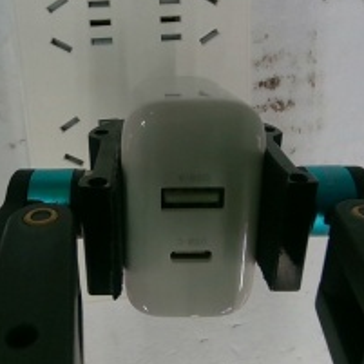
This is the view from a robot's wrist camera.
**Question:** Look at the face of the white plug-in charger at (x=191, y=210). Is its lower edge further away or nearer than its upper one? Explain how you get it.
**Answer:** Normal (right, down, forward): x=0.11, y=0.30, z=-0.95
Result: Further away.

